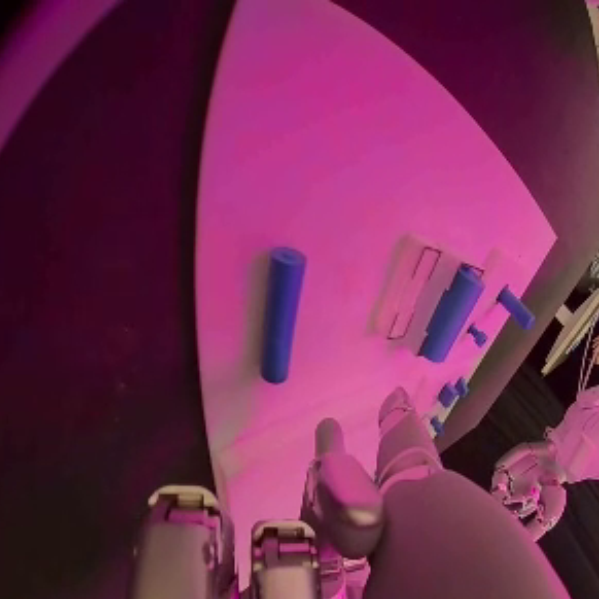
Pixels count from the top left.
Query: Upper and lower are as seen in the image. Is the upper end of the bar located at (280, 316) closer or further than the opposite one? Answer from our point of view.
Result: Closer.
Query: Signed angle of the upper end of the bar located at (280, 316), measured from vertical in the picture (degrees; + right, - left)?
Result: 8
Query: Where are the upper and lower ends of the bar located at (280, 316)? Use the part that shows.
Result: (290, 247) and (272, 383)
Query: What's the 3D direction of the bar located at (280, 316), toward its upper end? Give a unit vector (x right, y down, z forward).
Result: x=0.18, y=-0.88, z=-0.45
